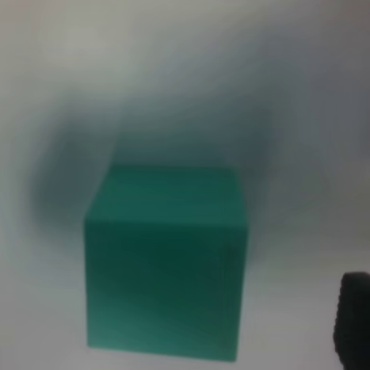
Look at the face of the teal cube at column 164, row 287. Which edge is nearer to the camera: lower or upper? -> Upper
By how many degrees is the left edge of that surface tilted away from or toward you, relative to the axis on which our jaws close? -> Away by 9 degrees
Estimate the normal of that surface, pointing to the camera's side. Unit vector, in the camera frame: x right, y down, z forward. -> [0.01, 0.29, -0.96]
